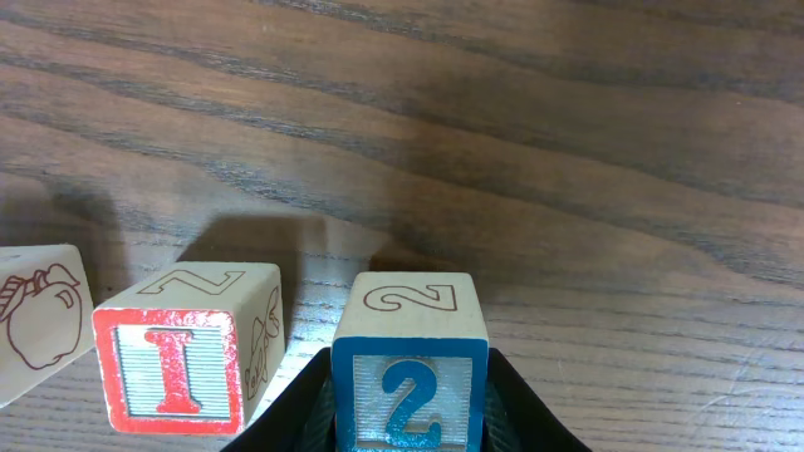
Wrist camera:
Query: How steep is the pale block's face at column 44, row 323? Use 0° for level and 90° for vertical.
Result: 90 degrees
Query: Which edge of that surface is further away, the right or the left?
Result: The right edge
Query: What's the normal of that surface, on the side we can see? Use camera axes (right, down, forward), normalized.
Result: [1.00, -0.09, -0.05]
